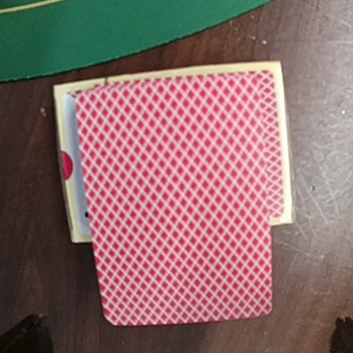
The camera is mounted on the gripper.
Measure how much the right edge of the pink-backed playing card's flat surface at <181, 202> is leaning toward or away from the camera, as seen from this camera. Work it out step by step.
Normal (right, down, forward): (-0.05, 0.15, -0.99)
Result: toward the camera by 2°
